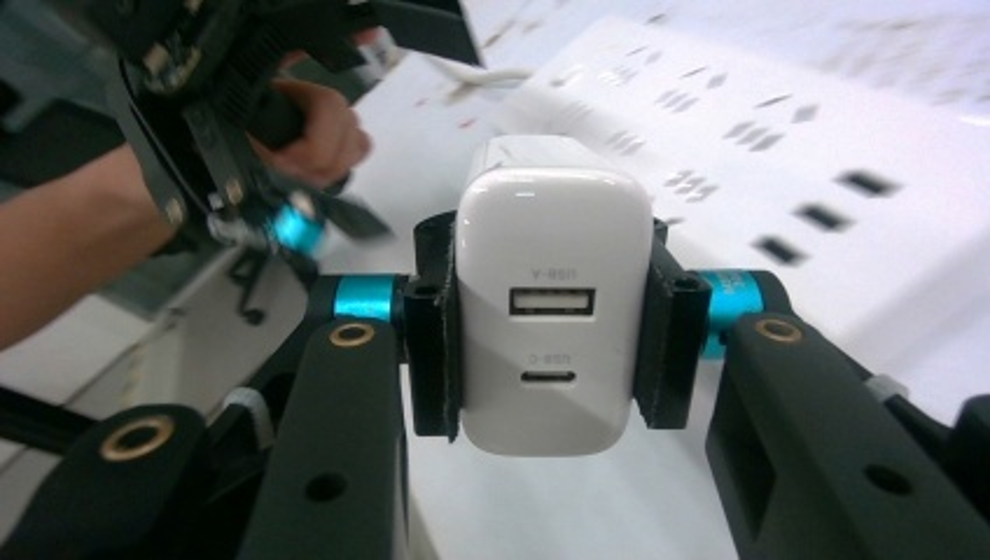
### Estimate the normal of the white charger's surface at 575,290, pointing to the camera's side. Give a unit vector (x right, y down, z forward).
[-0.01, 0.36, -0.93]

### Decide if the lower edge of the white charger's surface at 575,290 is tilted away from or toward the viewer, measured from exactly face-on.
away from the viewer

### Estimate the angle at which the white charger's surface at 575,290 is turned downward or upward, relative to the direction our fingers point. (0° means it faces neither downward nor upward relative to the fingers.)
3° downward

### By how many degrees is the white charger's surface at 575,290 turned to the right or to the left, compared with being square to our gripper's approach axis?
1° to the left

